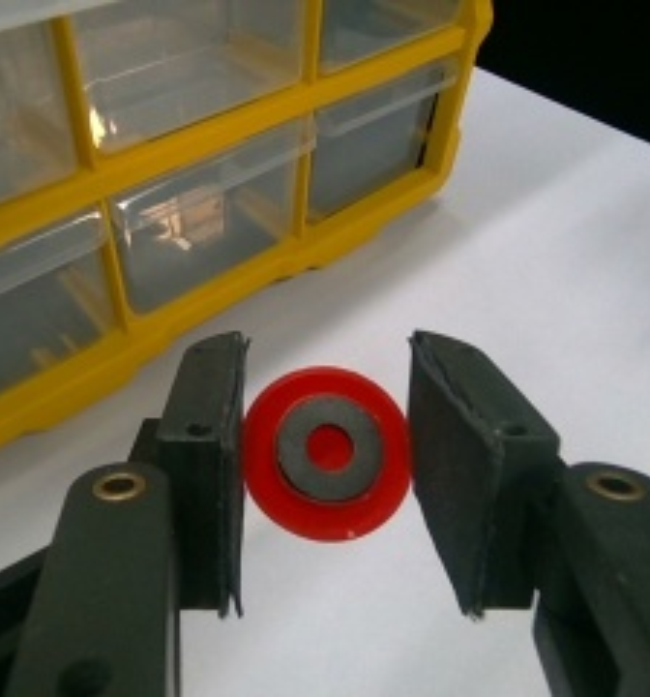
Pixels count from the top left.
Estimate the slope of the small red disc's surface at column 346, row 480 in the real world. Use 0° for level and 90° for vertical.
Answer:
28 deg
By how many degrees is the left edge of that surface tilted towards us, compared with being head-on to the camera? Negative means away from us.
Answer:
7
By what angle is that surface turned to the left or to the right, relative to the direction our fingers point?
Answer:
0 deg
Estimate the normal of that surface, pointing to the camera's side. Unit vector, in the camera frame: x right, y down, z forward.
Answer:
x=0.09, y=-0.24, z=-0.97
